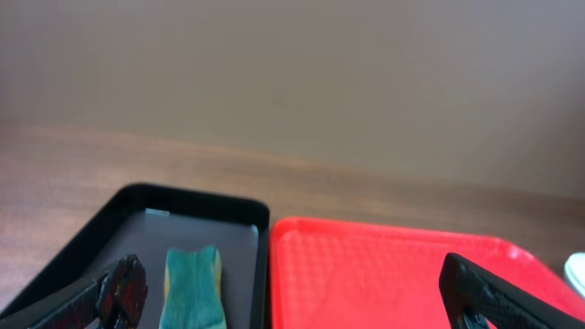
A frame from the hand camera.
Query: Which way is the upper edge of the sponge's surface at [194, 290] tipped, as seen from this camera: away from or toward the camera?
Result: away
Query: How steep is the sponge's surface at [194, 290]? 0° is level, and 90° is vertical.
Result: 2 degrees
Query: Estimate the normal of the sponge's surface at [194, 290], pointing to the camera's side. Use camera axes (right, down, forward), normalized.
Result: x=0.16, y=-0.90, z=-0.42
